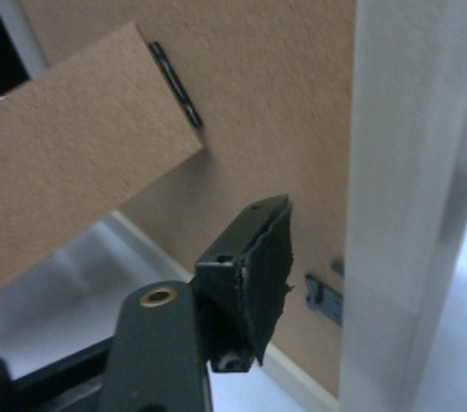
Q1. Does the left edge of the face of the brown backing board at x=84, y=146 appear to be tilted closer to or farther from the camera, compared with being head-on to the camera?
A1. Farther.

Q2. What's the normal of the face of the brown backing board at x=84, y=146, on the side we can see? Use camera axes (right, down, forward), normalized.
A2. [-0.20, 0.15, -0.97]

